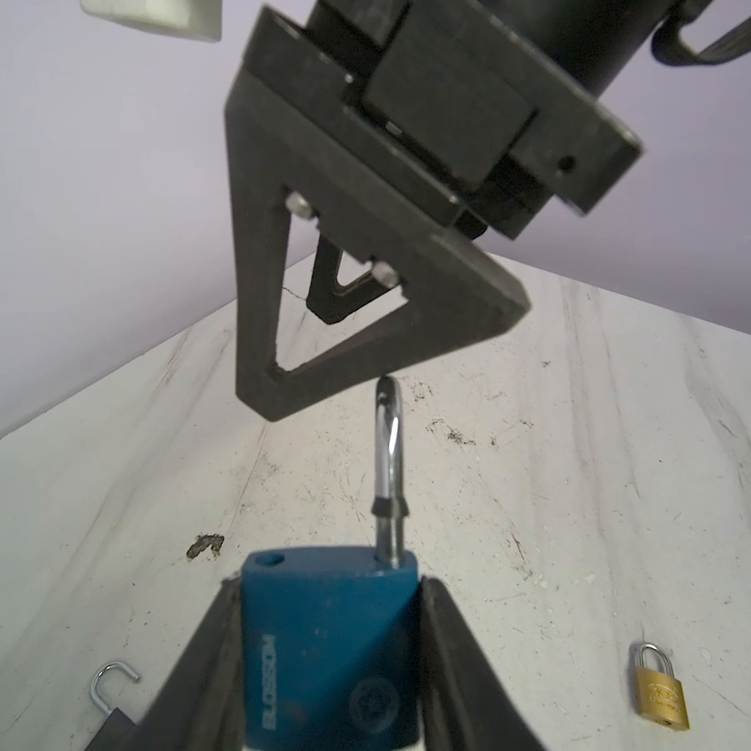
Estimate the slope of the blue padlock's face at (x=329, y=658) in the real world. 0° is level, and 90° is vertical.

46 degrees.

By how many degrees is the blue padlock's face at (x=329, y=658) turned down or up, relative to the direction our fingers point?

Up by 30 degrees.

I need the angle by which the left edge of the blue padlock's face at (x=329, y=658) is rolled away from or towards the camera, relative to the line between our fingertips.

Away by 2 degrees.

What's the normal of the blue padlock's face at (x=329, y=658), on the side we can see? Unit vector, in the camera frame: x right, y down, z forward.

x=0.07, y=-0.03, z=-1.00

